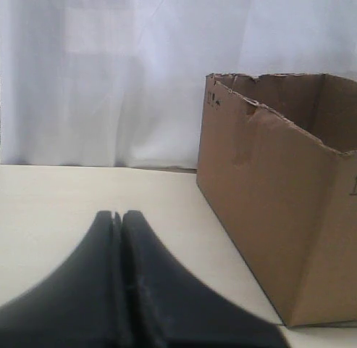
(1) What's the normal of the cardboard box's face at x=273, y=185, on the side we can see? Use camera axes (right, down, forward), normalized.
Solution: [-0.97, 0.07, -0.25]
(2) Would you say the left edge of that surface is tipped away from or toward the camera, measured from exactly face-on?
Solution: away from the camera
